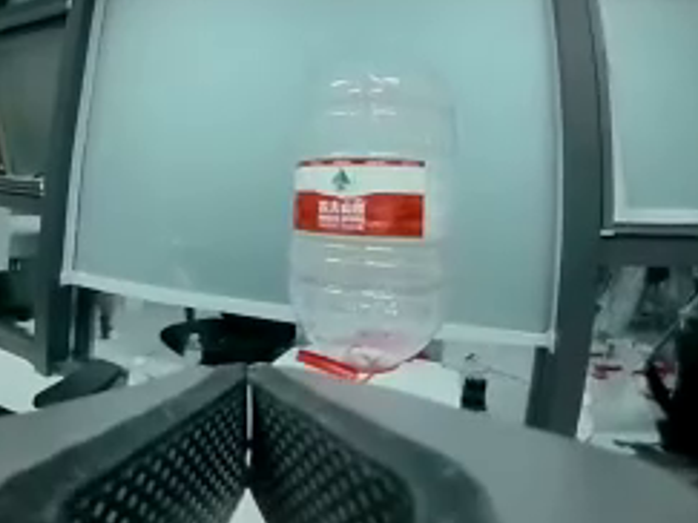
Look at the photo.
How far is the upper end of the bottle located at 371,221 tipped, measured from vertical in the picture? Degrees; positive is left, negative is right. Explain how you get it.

Ends: upper 372,69; lower 363,377
Result: -2

